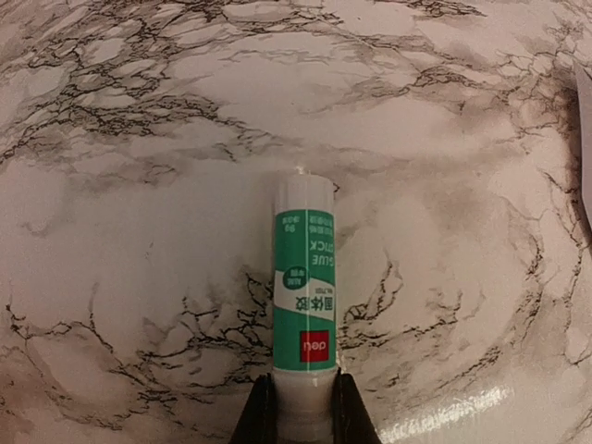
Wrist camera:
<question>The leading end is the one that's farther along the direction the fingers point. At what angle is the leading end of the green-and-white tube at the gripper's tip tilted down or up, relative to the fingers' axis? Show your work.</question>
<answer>Ends: upper (305, 175); lower (304, 441)
Axis, lower to upper (right, down, forward): x=0.01, y=-0.97, z=0.25
Fingers: x=0.02, y=-0.40, z=0.92
Result: 52° up</answer>
